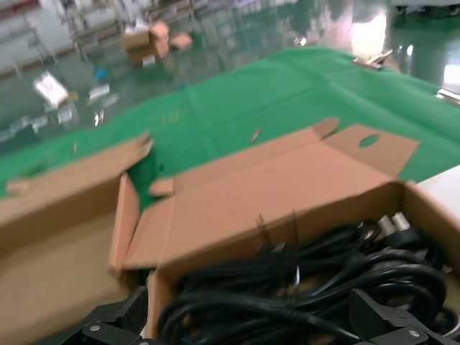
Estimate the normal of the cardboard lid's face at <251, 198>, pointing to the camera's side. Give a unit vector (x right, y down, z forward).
x=-0.33, y=-0.88, z=-0.33
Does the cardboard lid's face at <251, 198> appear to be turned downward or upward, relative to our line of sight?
Up.
